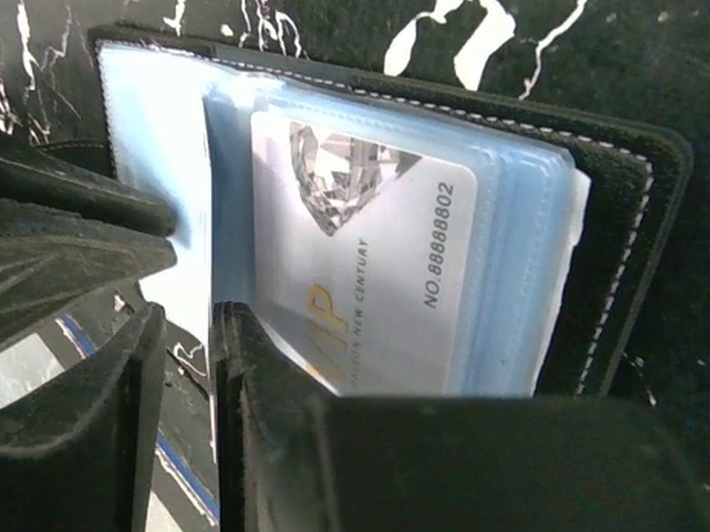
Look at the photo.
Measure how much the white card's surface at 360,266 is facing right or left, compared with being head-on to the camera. left by 44°
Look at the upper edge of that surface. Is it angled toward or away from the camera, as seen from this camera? toward the camera
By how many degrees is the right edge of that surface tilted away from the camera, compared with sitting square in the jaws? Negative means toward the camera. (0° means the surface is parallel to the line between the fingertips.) -54
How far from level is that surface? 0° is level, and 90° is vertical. 4°
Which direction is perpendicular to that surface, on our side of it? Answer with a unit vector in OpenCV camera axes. (-0.66, 0.34, -0.67)
